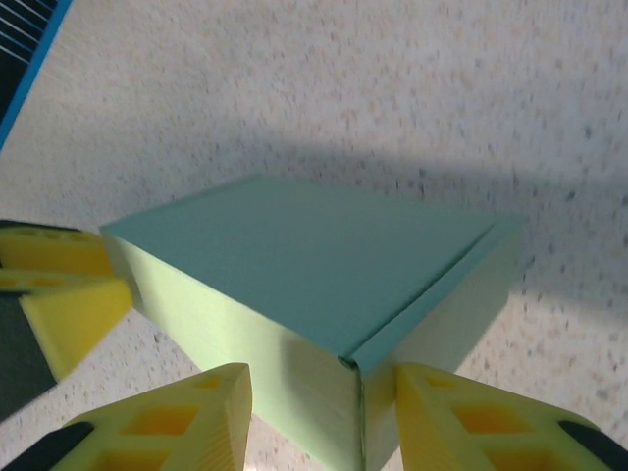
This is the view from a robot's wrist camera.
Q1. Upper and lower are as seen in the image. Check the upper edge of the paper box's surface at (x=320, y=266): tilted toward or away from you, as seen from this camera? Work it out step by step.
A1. Normal (right, down, forward): x=-0.09, y=-0.91, z=-0.40
Result: Away from me

